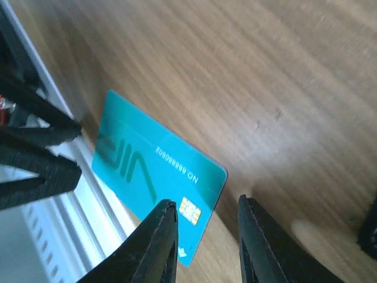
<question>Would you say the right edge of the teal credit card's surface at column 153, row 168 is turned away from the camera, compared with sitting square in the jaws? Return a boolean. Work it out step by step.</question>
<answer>Normal (right, down, forward): [-0.65, 0.13, -0.75]
Line between the fingertips: [1.00, -0.01, -0.08]
Result: false</answer>
